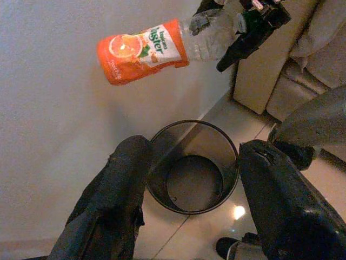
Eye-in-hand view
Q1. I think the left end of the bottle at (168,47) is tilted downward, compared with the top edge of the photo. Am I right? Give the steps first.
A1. Ends: left (101,67); right (238,26)
Result: yep

